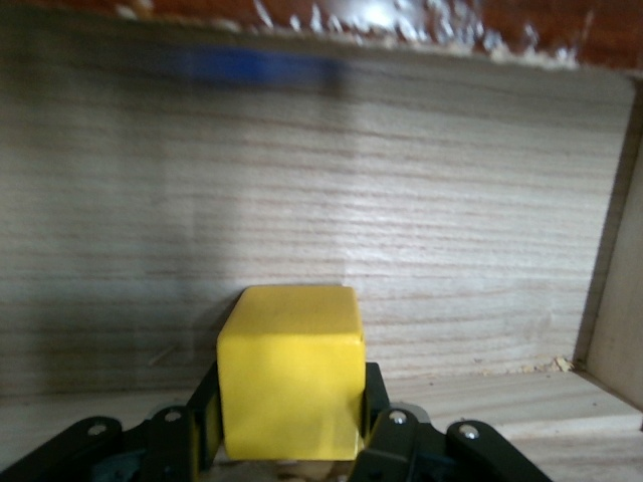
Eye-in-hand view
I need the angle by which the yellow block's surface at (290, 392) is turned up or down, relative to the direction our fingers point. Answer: Down by 4 degrees.
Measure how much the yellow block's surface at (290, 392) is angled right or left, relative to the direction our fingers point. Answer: Right by 1 degree.
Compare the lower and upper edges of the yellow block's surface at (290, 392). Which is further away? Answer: Lower.
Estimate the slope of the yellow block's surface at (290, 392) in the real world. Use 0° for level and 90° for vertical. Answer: 9 degrees.
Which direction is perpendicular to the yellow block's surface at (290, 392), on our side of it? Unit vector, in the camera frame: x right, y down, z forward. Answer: x=0.02, y=0.19, z=-0.98
